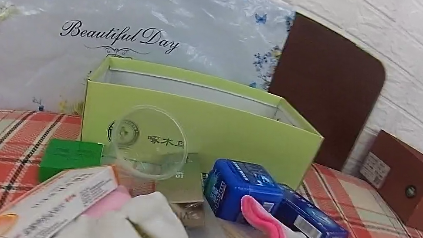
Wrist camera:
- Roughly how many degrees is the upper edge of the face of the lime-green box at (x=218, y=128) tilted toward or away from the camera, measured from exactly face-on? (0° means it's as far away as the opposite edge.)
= 24 degrees toward.
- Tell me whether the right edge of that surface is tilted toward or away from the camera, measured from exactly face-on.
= Away.
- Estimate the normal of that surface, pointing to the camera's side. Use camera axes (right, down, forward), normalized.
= [0.12, 0.38, -0.92]
